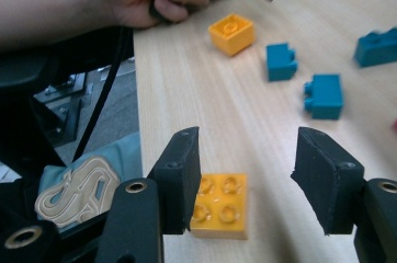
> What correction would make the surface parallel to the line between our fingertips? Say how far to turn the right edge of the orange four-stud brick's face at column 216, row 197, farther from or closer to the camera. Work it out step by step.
Normal (right, down, forward): [-0.27, -0.54, -0.80]
Line between the fingertips: [0.99, 0.01, -0.12]
Result: Turn it 10 deg farther from the camera
